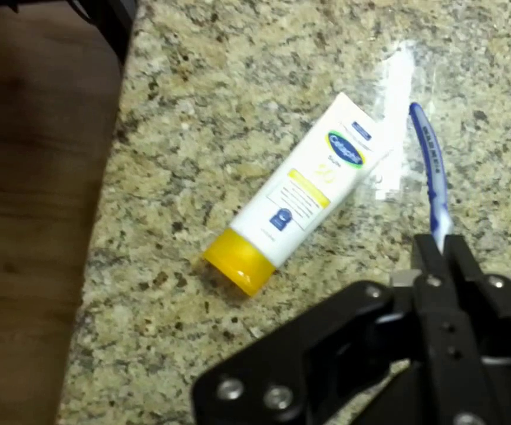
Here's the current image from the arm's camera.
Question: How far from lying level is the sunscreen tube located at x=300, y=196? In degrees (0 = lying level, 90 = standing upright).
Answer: 11 deg

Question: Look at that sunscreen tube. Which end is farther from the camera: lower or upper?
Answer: upper

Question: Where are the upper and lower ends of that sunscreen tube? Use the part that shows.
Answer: x=370, y=117 and x=227, y=278

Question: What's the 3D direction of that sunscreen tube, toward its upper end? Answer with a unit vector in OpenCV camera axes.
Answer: [0.65, -0.72, 0.25]

